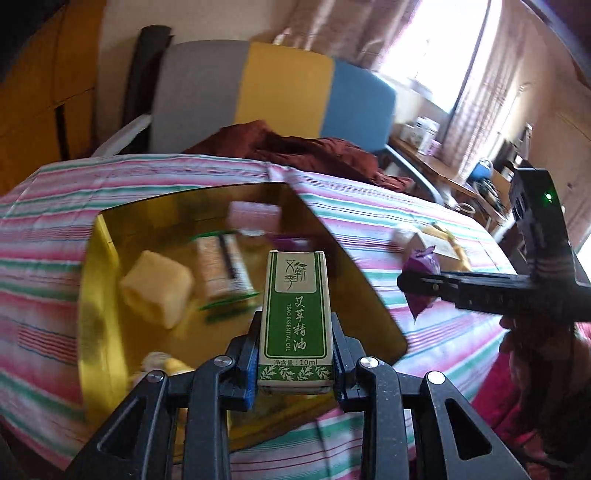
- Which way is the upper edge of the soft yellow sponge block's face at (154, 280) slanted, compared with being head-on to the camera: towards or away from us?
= away
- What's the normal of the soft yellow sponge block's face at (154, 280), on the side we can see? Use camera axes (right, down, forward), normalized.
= [0.23, -0.75, -0.61]
